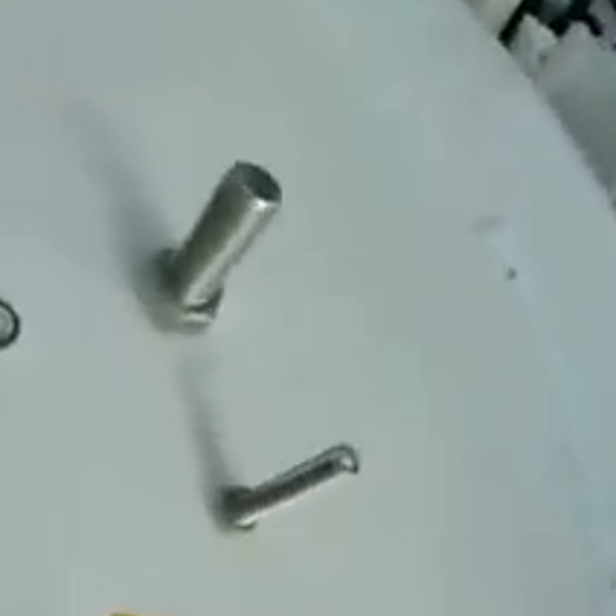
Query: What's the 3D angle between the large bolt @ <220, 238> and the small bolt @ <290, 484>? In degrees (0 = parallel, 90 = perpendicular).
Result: 5 degrees.
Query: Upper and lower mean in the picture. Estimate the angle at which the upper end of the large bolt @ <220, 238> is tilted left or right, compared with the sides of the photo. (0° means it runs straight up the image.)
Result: Right by 32 degrees.
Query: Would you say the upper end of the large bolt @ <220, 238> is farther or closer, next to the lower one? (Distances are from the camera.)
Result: Closer.
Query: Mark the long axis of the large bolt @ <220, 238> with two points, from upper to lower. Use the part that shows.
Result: <262, 167> and <175, 307>
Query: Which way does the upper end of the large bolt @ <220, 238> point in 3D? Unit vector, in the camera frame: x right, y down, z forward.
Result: [0.56, -0.56, -0.61]
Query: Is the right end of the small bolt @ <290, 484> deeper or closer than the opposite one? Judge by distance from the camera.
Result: Closer.
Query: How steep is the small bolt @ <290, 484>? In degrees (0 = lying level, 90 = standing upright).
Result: 89 degrees.
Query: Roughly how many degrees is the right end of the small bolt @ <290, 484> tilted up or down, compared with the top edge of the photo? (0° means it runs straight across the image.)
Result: Up by 26 degrees.
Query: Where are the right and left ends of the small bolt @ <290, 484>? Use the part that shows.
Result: <356, 450> and <222, 515>
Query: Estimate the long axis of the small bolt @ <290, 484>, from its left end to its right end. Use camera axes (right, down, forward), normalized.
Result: [0.58, -0.49, -0.65]
